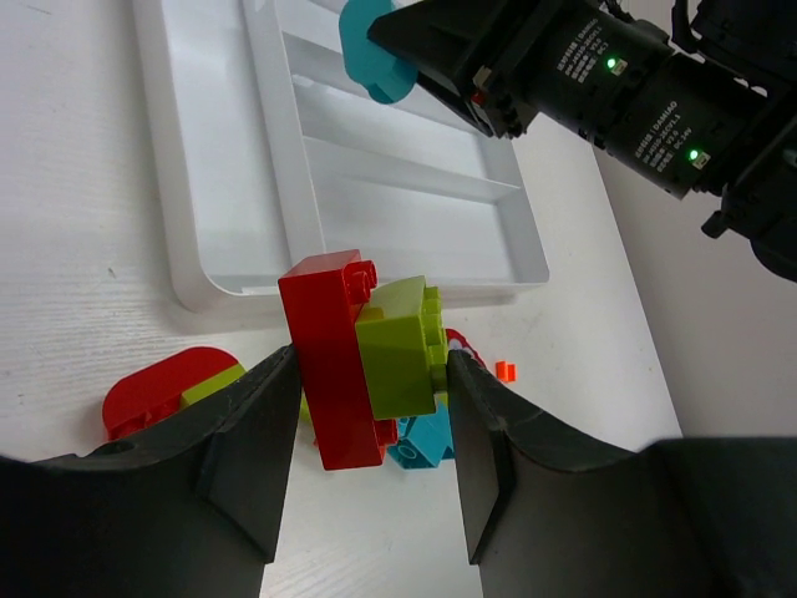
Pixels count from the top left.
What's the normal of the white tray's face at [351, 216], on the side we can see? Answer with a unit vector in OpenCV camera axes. (0.65, -0.28, -0.70)
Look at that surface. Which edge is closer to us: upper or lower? The lower edge.
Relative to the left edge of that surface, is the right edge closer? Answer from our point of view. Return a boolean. False
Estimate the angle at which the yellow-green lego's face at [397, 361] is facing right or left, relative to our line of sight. Left by 6 degrees.
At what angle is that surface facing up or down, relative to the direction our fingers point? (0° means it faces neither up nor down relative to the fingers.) Up by 34 degrees.
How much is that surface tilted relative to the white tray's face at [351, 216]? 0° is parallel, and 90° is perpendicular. 58 degrees.
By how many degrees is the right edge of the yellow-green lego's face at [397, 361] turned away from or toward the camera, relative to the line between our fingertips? Toward the camera by 5 degrees.
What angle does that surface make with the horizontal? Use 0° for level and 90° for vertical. 58 degrees.
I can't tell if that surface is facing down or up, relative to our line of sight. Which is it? Down.
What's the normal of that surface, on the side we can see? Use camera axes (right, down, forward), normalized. (-0.10, 0.28, -0.95)
